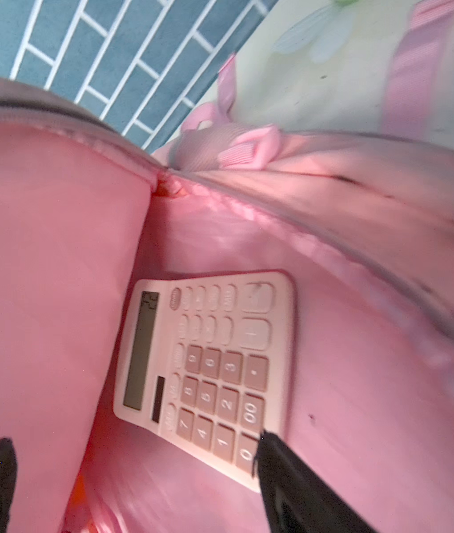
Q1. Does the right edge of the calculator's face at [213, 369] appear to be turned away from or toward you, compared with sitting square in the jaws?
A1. Toward me.

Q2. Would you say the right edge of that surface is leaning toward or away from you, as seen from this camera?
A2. Toward me.

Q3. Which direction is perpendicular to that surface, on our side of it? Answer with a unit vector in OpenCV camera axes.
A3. [-0.61, -0.28, -0.74]

